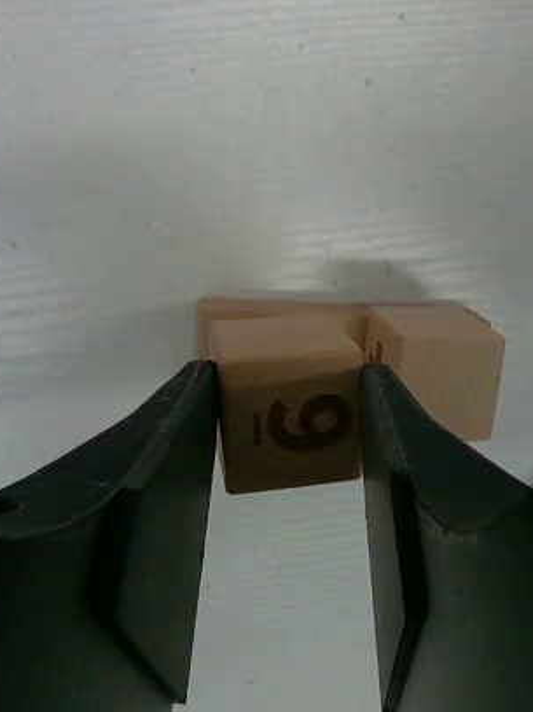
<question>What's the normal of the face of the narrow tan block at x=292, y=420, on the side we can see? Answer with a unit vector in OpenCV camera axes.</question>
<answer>[0.08, 0.31, -0.95]</answer>
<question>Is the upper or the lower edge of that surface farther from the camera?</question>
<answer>lower</answer>
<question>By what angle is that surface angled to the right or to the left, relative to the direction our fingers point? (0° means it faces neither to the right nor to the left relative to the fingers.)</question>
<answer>10° right</answer>
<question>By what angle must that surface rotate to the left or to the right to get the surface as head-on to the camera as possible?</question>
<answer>turn it 8° left</answer>
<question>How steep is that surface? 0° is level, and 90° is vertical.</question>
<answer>5°</answer>
